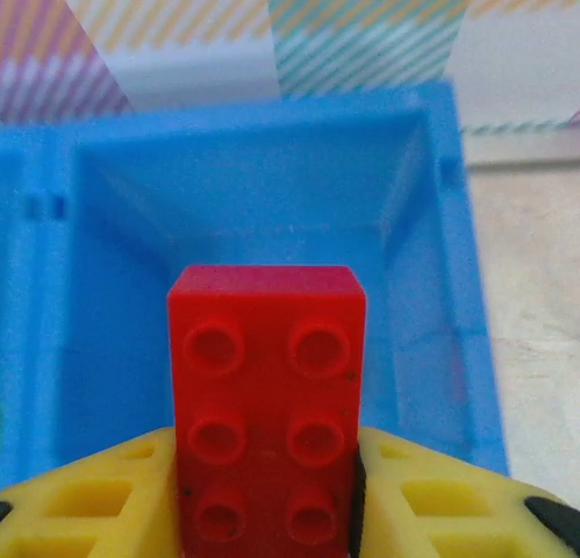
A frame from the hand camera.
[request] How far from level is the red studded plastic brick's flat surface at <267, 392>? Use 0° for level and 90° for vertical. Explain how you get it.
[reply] Normal (right, down, forward): [0.04, 0.24, -0.97]
Up: [-0.04, -0.23, -0.97]
Result: 28 degrees
